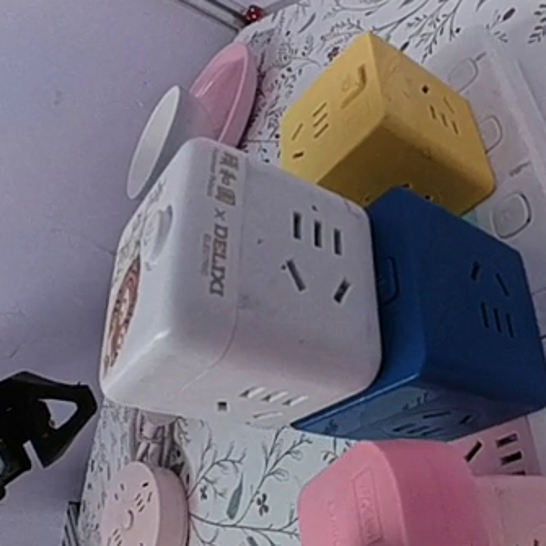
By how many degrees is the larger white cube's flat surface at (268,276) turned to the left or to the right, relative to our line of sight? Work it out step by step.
Normal (right, down, forward): x=0.52, y=-0.42, z=-0.74
Result: 35° right.

